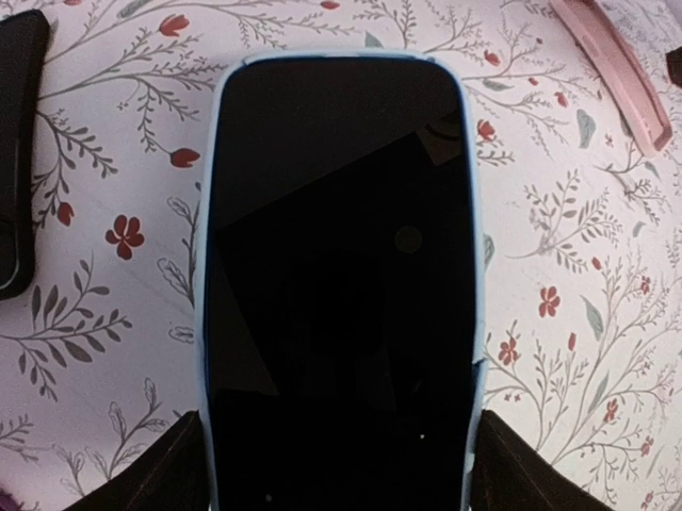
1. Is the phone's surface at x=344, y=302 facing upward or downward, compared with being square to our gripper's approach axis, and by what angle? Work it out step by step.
Normal (right, down, forward): (-0.02, -0.11, -0.99)
Fingers: (0.00, -0.44, 0.90)
Result: 32 degrees up
